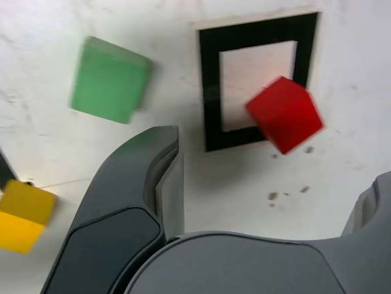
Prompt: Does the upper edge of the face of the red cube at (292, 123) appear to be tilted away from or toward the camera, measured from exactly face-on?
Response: toward

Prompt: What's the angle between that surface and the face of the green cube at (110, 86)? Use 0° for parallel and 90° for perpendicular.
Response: 4 degrees

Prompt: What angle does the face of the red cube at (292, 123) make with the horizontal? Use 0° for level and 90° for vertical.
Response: 4 degrees

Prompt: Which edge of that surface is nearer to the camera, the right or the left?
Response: the left edge

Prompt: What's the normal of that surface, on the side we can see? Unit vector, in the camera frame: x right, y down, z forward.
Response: x=0.20, y=0.44, z=-0.88

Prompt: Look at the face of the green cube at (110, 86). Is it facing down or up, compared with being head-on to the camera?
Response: down

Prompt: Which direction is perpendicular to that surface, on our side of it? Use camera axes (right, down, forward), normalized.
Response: x=0.25, y=0.47, z=-0.85

